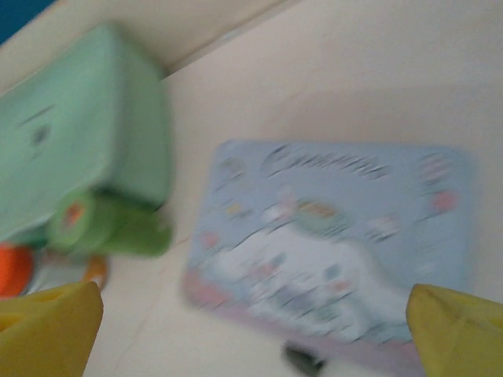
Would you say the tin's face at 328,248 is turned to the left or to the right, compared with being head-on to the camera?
left
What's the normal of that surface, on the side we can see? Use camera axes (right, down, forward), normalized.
(-0.44, -0.27, -0.86)
